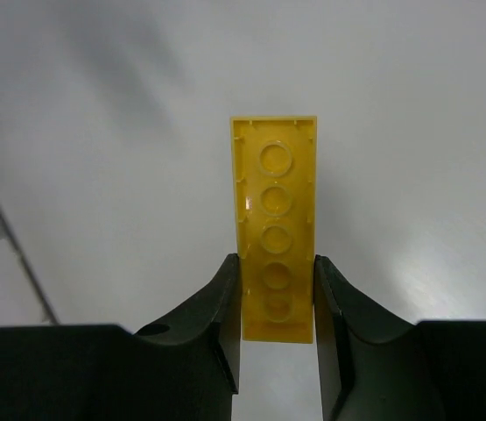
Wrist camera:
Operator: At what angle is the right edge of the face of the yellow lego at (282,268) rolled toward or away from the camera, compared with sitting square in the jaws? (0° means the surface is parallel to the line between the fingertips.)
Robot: toward by 4°
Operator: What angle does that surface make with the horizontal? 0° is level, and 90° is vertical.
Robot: 22°
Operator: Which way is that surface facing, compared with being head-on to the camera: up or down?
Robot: down
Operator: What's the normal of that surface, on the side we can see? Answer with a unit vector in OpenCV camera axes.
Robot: [-0.19, 0.21, -0.96]
